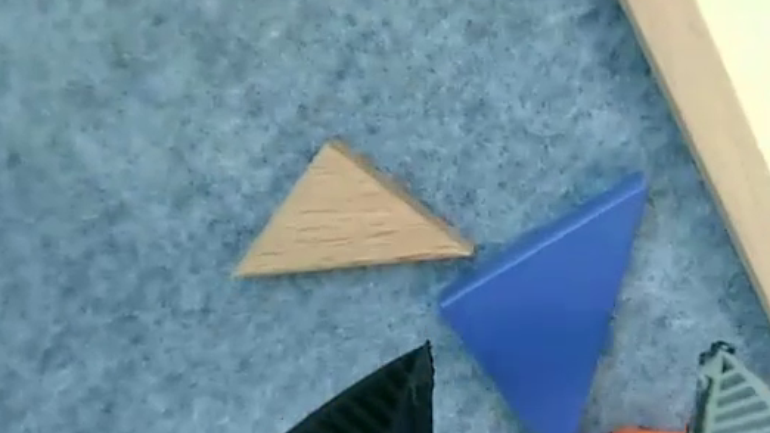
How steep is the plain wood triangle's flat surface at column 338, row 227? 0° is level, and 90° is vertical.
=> 3 deg
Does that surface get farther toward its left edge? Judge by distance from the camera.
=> Yep
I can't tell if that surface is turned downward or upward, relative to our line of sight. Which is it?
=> Down
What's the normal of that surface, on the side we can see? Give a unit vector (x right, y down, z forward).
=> x=-0.16, y=0.26, z=-0.95
